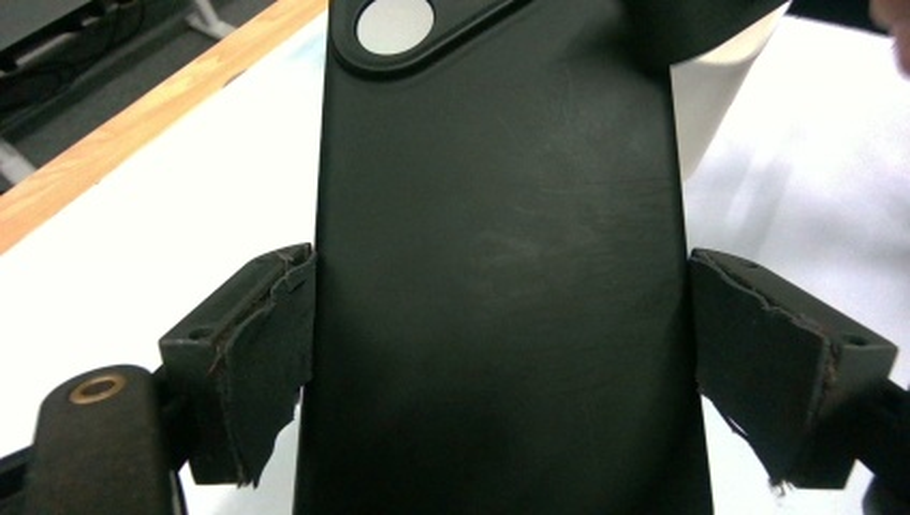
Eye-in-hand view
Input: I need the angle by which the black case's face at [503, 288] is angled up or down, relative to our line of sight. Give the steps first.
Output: Normal (right, down, forward): [-0.09, -0.19, -0.98]
Result: 7 degrees up
